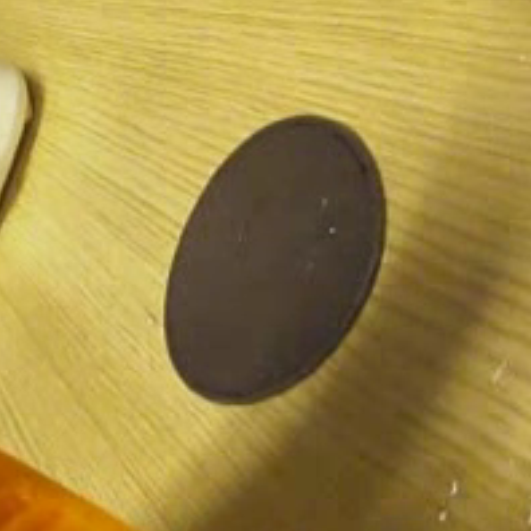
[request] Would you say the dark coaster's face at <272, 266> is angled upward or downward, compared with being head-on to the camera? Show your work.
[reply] Normal (right, down, forward): (-0.70, -0.26, -0.66)
Result: Upward
